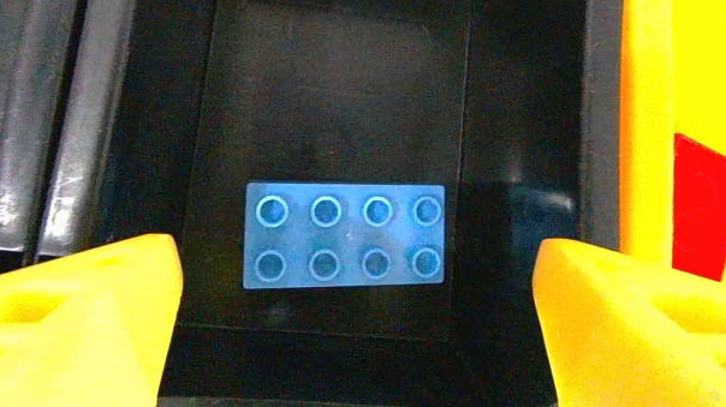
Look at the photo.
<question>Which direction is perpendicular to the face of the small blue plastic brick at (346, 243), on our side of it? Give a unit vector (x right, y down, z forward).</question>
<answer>x=0.16, y=0.06, z=-0.98</answer>
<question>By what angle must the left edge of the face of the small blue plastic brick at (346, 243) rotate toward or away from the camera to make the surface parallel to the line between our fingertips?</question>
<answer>Turn it 9 deg away from the camera.</answer>
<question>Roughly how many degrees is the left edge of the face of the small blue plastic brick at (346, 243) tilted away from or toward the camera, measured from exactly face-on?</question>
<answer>7 deg toward.</answer>
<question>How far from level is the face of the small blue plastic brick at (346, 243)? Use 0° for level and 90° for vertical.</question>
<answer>2 deg.</answer>
